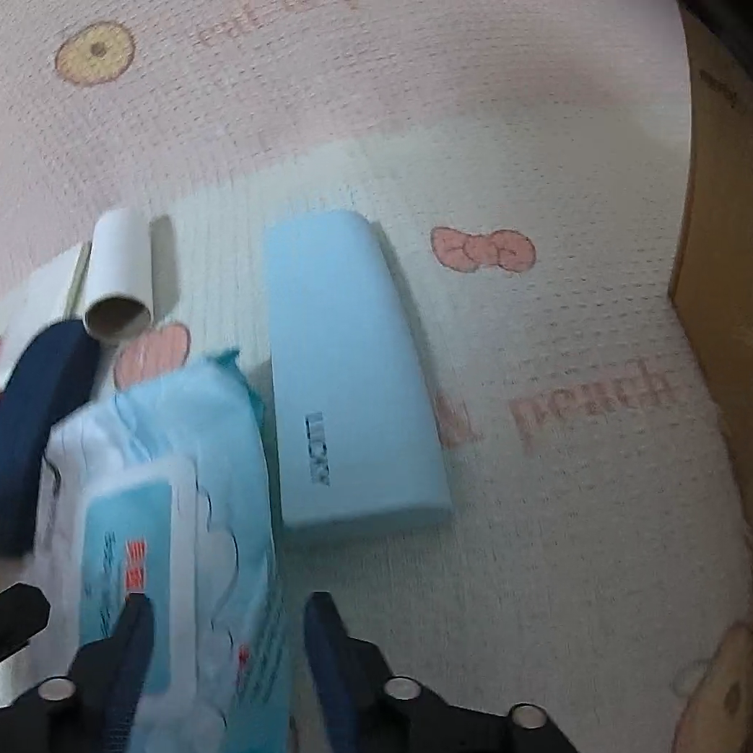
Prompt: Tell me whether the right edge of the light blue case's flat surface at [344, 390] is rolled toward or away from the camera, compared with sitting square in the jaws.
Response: toward

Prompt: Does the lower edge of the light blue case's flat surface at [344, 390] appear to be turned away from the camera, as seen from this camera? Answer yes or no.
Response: no

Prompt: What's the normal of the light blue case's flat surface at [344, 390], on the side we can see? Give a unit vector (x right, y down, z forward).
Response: x=-0.12, y=-0.55, z=-0.83

